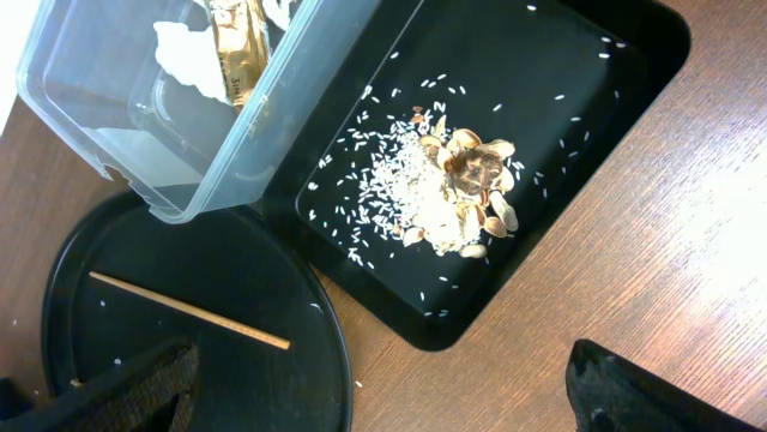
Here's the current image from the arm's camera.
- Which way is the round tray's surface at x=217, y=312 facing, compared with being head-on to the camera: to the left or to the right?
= Left.
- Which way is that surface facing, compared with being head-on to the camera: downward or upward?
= Down.
